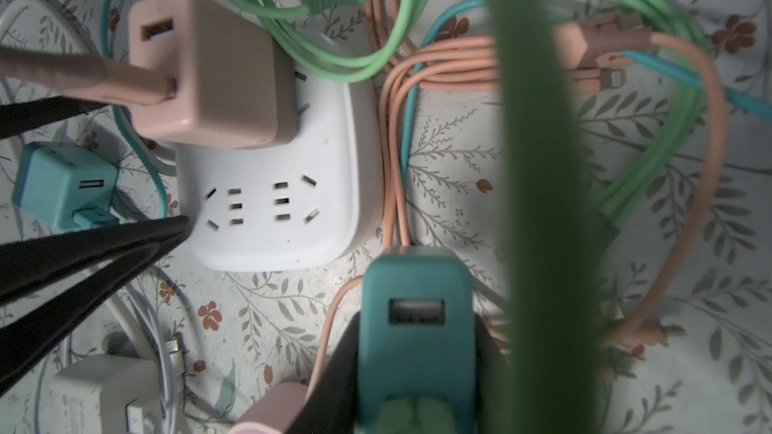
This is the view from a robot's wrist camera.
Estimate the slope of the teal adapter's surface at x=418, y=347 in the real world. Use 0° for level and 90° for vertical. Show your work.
Normal (right, down, forward): (-0.13, -0.08, -0.99)
Up: (-0.37, 0.15, -0.91)
Result: 20 degrees

